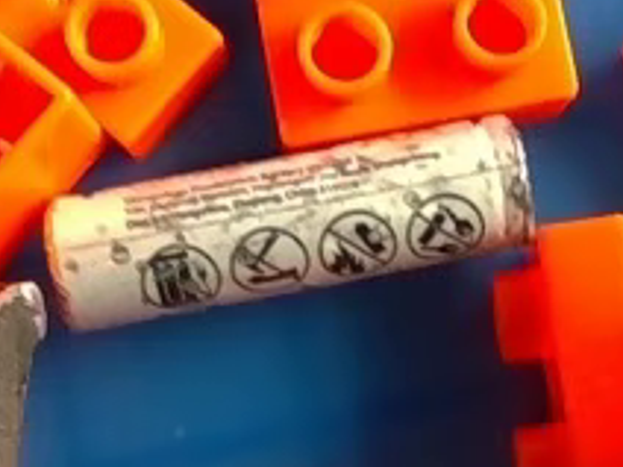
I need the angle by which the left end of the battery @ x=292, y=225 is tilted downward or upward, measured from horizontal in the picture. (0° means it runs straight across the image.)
12° downward

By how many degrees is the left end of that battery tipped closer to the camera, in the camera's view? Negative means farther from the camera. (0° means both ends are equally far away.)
0

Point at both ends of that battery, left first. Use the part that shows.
x=52, y=276 and x=528, y=174

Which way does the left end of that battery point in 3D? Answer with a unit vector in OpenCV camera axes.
[-0.98, 0.21, -0.02]

